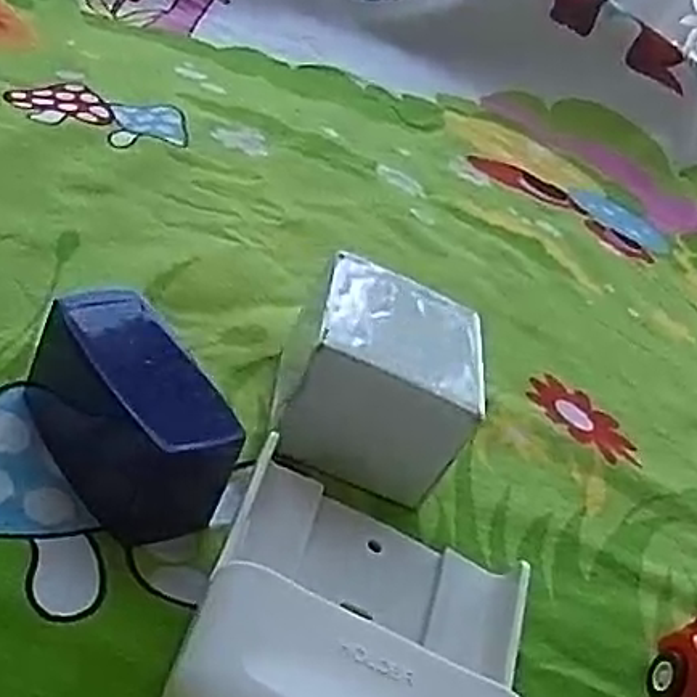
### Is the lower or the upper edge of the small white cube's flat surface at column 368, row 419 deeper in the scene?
Lower.

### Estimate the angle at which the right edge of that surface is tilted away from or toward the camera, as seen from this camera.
Toward by 1°.

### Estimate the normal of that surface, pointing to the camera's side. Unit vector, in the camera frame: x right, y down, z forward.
(-0.03, 0.49, -0.87)

